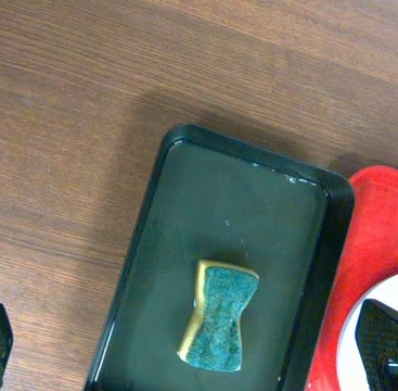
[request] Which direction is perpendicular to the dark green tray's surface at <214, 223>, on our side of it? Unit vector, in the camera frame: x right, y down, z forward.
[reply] (0.15, -0.06, -0.99)
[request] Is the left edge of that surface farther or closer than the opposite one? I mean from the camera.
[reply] closer
